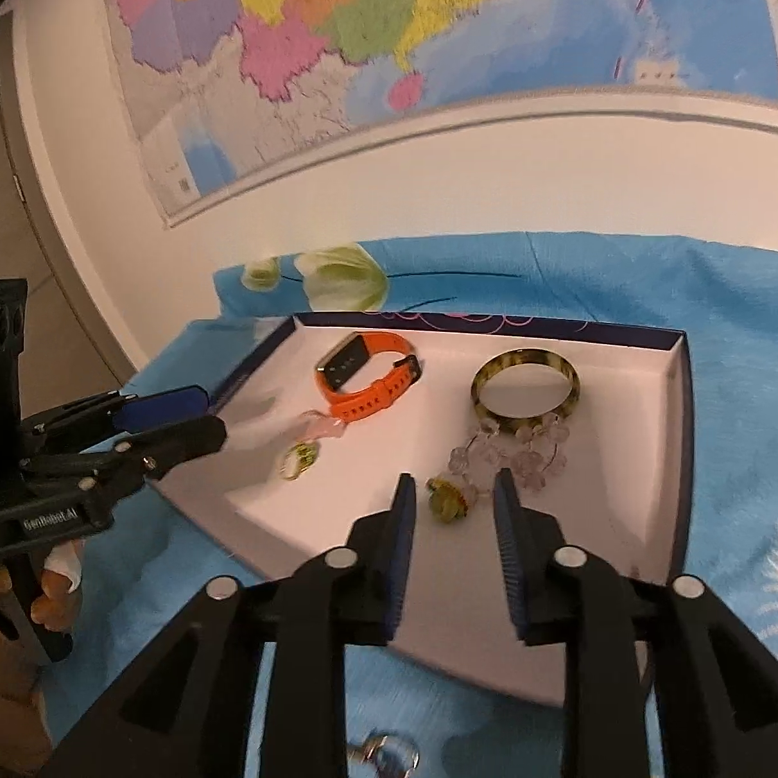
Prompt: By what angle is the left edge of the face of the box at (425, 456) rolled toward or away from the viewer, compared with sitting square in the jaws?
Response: 14° away from the viewer

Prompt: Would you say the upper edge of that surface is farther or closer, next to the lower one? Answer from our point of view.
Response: farther

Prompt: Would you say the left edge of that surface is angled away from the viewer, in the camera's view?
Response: yes

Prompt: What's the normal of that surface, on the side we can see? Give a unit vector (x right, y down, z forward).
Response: (-0.33, -0.71, -0.62)

